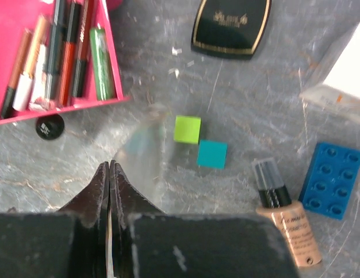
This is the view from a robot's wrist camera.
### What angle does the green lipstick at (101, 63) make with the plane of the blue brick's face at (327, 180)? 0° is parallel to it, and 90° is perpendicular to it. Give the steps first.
Ends: upper (96, 24); lower (106, 99)
Axis, lower to upper (right, down, forward): x=-0.09, y=-0.98, z=-0.17
Other normal: x=-0.10, y=-0.08, z=-0.99
Result: 15 degrees

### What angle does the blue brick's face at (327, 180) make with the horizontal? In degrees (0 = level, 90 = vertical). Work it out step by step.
Normal (right, down, forward): x=-0.10, y=-0.08, z=-0.99
Up: x=-0.06, y=-0.07, z=-1.00
Result: 2 degrees

